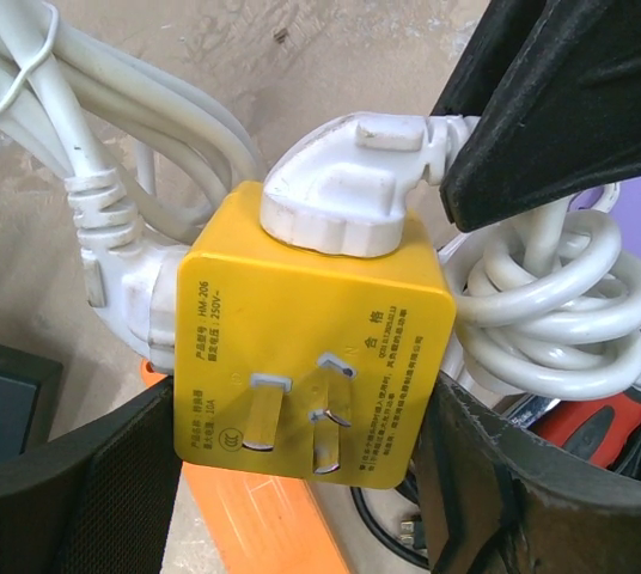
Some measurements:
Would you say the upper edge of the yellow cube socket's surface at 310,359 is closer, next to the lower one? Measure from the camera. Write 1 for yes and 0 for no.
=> 1
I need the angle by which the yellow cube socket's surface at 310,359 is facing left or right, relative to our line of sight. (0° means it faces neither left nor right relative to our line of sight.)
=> 3 degrees left.
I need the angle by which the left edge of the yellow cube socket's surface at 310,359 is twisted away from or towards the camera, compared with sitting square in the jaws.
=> 1 degree away.
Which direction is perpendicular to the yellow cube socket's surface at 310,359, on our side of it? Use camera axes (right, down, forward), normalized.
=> [-0.03, 0.44, -0.90]
